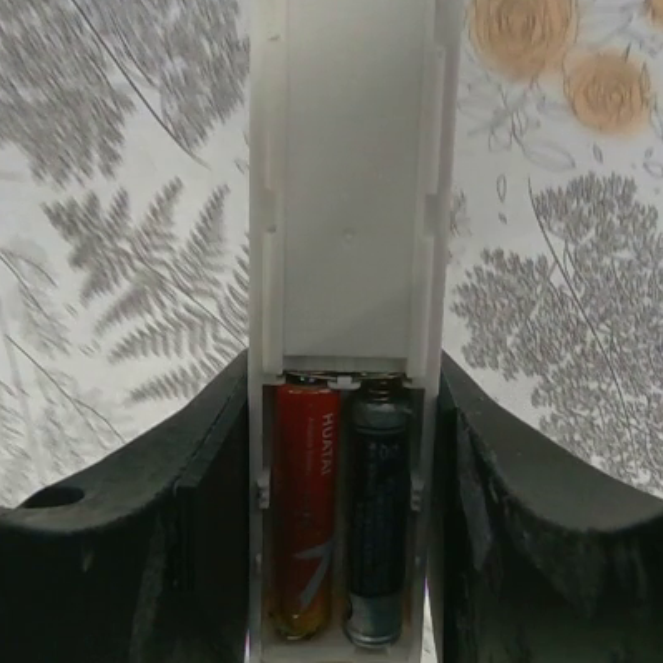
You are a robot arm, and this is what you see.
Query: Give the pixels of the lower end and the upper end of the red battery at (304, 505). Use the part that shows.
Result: (299, 639) and (308, 384)
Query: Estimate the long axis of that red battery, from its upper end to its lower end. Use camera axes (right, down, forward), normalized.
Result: x=-0.04, y=0.96, z=0.27
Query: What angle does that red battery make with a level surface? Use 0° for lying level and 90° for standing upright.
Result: 2 degrees
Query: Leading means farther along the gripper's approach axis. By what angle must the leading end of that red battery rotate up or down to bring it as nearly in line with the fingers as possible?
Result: turn it down by 51 degrees
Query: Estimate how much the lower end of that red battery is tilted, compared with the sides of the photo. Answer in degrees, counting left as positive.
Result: 2
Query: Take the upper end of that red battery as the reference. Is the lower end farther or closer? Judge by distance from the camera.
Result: farther
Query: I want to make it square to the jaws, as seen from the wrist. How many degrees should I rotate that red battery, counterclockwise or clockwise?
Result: turn it counterclockwise by 4 degrees
